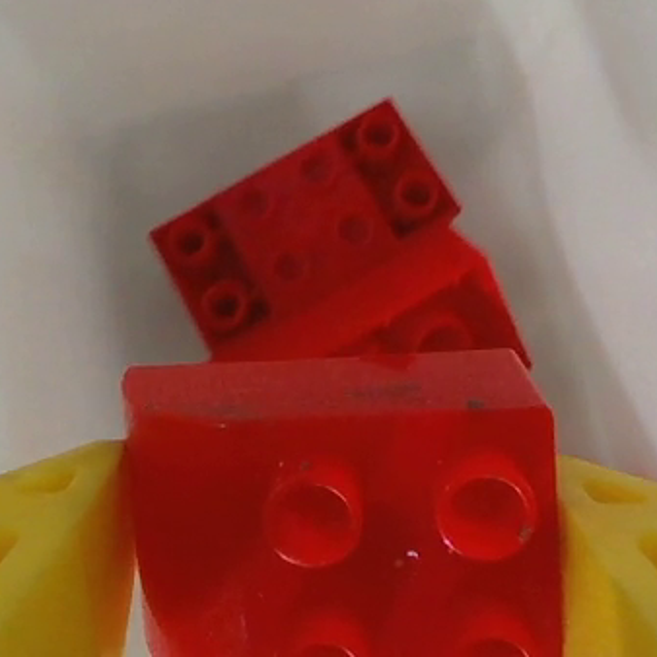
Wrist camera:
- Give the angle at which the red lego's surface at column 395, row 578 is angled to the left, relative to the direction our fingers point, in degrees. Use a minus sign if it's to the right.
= 3
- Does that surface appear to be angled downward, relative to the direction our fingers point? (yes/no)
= No.
